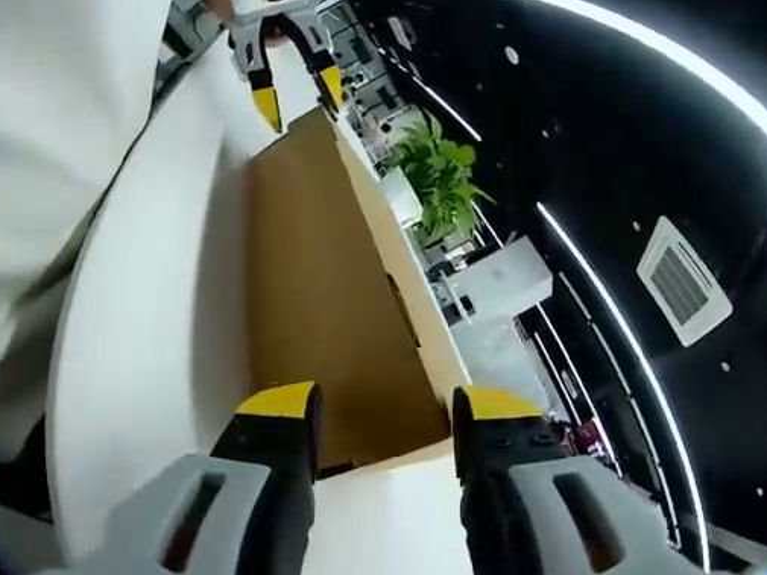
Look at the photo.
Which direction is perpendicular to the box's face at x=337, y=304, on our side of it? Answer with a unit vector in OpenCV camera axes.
(-0.50, -0.37, -0.78)
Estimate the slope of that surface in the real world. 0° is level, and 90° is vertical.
85 deg
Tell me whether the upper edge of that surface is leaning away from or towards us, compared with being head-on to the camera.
Away
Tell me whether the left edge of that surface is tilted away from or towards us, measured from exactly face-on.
Away
